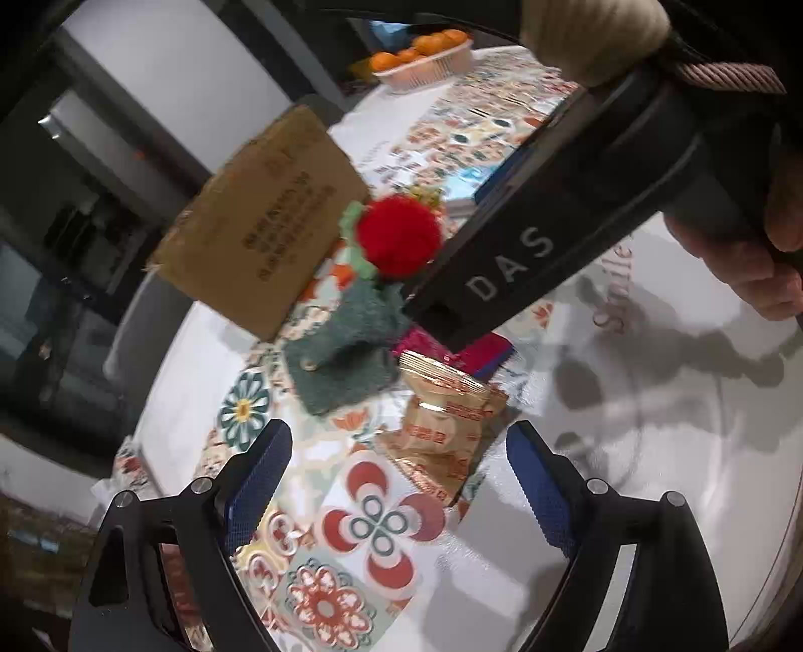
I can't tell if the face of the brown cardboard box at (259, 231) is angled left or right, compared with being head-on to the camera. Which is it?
Right.
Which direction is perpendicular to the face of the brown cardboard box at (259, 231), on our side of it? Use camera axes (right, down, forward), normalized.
(0.77, 0.25, -0.58)
